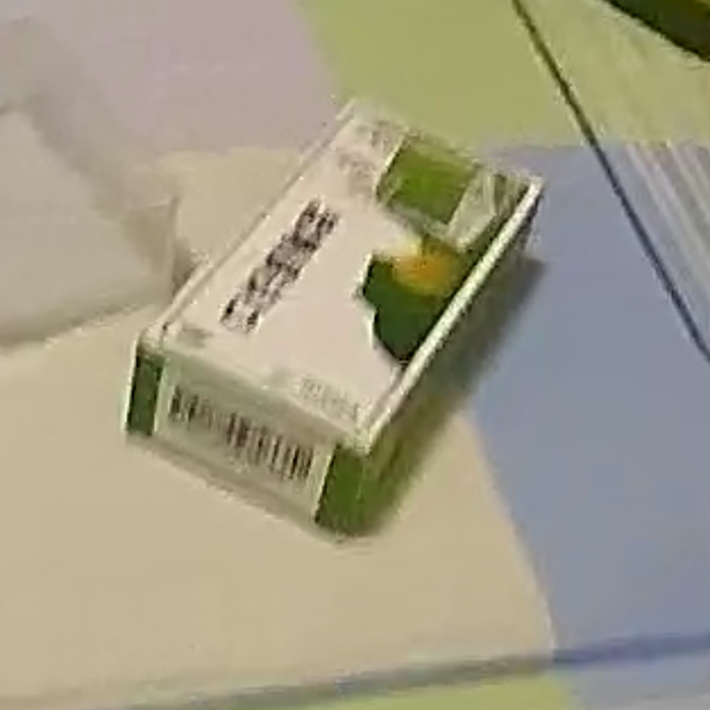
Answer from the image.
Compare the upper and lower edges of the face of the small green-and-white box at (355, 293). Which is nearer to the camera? lower
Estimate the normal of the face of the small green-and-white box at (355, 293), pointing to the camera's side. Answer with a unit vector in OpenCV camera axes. (0.21, -0.70, -0.68)
